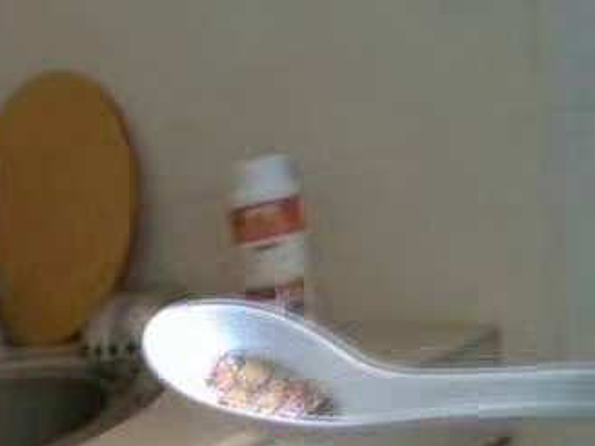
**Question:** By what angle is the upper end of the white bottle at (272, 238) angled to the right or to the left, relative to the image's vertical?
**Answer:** 9 degrees left.

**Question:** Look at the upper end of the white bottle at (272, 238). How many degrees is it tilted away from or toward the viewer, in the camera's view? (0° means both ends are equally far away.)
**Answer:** 4 degrees away.

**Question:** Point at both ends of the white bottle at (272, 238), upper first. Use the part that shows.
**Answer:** (259, 157) and (284, 315)

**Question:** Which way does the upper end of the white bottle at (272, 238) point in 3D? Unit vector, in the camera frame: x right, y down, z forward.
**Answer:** [-0.18, -0.98, 0.08]

